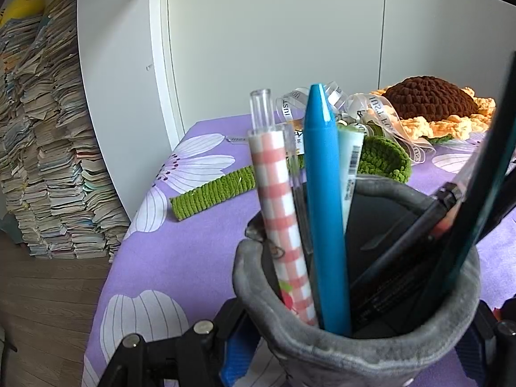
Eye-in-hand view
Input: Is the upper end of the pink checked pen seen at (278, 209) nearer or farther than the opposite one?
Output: nearer
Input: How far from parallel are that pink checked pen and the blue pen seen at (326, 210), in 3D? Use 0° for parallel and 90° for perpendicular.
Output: 5 deg
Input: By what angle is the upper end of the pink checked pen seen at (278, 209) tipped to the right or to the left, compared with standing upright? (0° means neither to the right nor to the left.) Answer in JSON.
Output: {"direction": "left", "degrees": 2}
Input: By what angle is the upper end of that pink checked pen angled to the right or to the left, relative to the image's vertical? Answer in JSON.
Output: {"direction": "left", "degrees": 11}
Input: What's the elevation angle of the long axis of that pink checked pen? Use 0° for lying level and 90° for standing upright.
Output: 64 deg
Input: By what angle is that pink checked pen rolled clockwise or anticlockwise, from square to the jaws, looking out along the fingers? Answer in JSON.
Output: {"direction": "anticlockwise", "degrees": 8}
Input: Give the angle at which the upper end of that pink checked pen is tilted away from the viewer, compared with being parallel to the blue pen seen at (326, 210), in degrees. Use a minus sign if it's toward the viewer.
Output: 3
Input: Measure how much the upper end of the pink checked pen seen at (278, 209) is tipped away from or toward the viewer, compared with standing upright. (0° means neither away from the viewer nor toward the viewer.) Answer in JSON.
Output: {"direction": "away", "degrees": 26}
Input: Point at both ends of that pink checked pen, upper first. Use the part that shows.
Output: (260, 89) and (306, 327)
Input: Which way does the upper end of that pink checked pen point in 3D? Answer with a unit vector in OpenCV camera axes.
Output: x=-0.19, y=-0.97, z=-0.15
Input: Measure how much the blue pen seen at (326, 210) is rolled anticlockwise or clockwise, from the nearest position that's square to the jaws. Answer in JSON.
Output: {"direction": "anticlockwise", "degrees": 2}
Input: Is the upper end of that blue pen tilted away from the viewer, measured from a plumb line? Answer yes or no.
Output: yes
